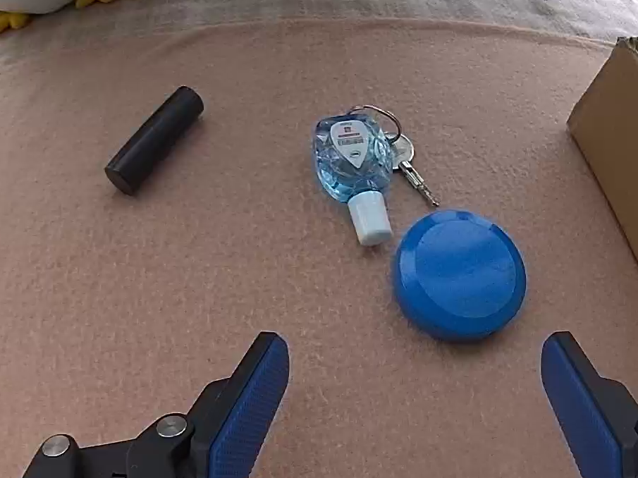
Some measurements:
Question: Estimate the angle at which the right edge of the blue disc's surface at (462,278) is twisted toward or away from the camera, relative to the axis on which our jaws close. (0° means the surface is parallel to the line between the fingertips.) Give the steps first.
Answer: Normal (right, down, forward): x=0.04, y=-0.44, z=-0.89
Line between the fingertips: x=0.98, y=0.01, z=-0.21
Result: 13 degrees away

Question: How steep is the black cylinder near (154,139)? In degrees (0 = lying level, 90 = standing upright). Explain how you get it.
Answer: Ends: upper (195,92); lower (117,188)
Axis, lower to upper (right, down, forward): x=0.44, y=-0.81, z=0.39
Up: x=0.04, y=-0.47, z=-0.88
Result: 3 degrees

